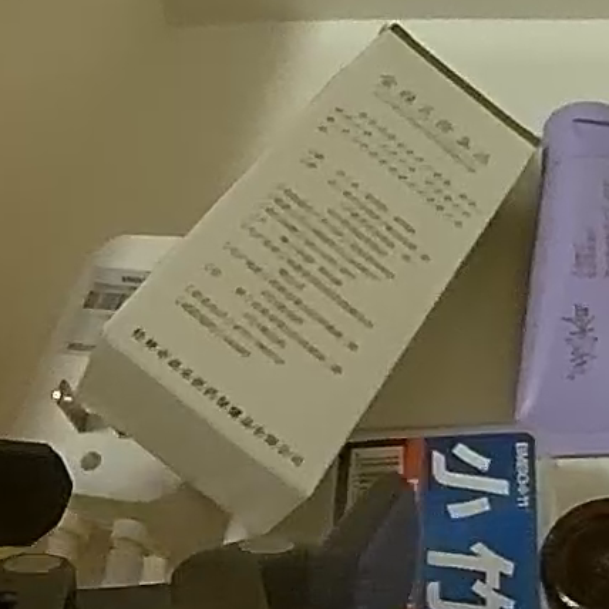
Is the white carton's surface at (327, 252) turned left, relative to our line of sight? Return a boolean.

false

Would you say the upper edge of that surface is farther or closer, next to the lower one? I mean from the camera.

farther

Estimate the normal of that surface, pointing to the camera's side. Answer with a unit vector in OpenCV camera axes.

x=0.35, y=-0.46, z=-0.81

